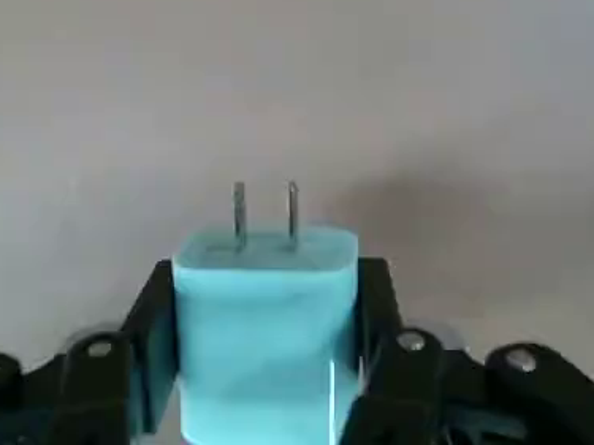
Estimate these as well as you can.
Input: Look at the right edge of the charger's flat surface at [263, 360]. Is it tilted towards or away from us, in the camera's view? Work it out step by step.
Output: Normal (right, down, forward): x=-0.09, y=0.37, z=-0.93
Result: towards us
